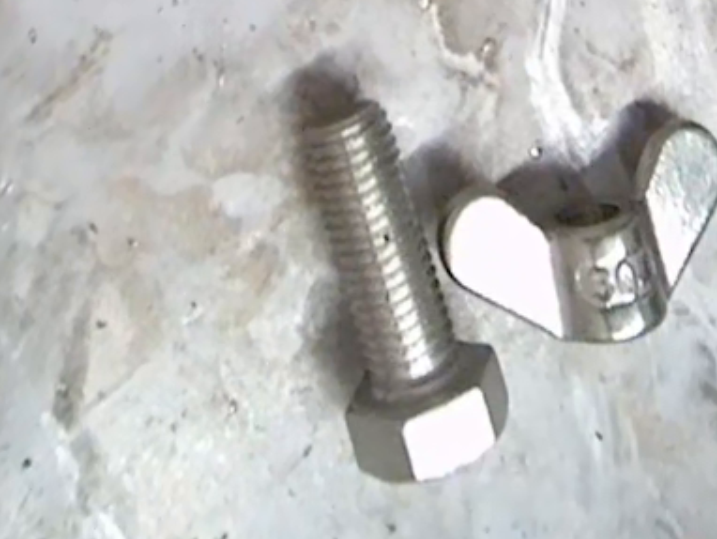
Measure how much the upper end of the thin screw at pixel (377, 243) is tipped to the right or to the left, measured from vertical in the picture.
left by 18 degrees

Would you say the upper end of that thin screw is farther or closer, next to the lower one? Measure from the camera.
closer

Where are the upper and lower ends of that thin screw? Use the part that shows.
(334, 111) and (423, 387)

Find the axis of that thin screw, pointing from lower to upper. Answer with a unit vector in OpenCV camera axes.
(-0.34, -0.90, -0.29)

